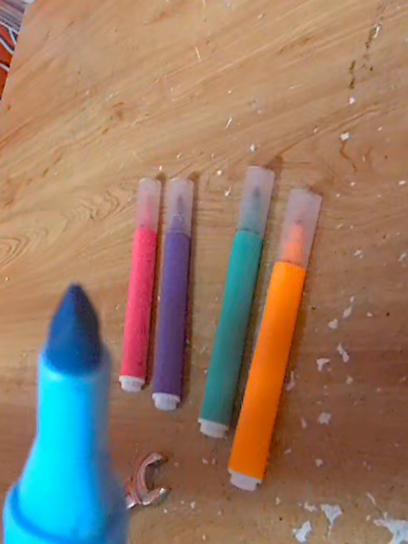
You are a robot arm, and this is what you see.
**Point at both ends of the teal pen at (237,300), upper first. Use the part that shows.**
(261,167) and (213,436)

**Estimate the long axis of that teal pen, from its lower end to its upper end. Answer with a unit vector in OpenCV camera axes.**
x=0.20, y=-0.95, z=0.26

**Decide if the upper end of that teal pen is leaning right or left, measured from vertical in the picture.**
Right

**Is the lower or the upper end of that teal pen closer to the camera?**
Lower

